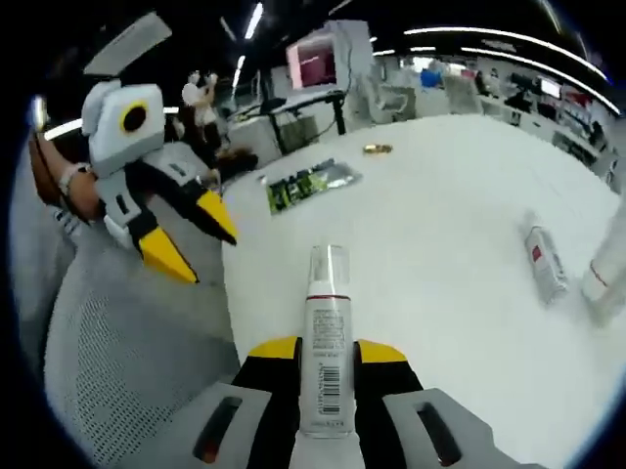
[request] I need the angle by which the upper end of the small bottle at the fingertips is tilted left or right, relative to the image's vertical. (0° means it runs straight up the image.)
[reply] 2 deg right
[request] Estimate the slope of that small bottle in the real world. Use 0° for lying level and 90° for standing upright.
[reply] 2 deg
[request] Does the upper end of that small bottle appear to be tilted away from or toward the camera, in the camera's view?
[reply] Away
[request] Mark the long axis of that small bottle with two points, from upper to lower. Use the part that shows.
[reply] (330, 245) and (324, 437)
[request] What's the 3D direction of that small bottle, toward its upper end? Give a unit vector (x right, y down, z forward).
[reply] (0.08, -0.71, 0.70)
